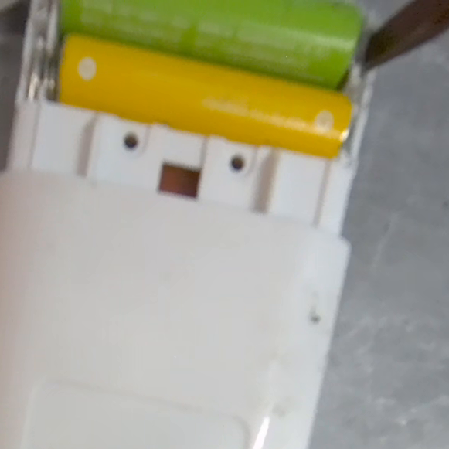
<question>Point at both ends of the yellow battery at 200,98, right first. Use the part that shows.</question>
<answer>347,129 and 59,68</answer>
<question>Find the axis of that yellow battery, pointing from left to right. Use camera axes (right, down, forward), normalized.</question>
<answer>[0.96, 0.23, 0.16]</answer>
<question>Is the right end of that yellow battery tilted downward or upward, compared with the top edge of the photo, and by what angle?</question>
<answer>down by 12°</answer>
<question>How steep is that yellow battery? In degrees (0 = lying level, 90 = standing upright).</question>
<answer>2°</answer>
